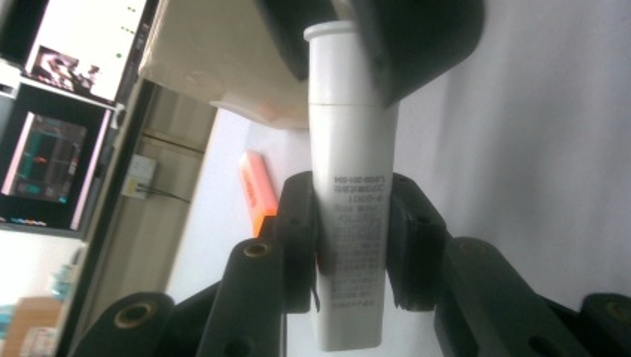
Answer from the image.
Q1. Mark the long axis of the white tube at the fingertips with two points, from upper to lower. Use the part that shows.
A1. 345,21 and 354,350

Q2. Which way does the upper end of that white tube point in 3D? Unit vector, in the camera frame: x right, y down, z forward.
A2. x=-0.05, y=-0.97, z=-0.23

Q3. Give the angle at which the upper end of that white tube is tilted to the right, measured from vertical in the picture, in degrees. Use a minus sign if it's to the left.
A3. -2

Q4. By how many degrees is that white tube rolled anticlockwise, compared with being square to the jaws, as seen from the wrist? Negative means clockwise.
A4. 3

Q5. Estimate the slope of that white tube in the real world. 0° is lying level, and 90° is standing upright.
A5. 25°

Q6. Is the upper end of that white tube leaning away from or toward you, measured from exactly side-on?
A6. Toward me

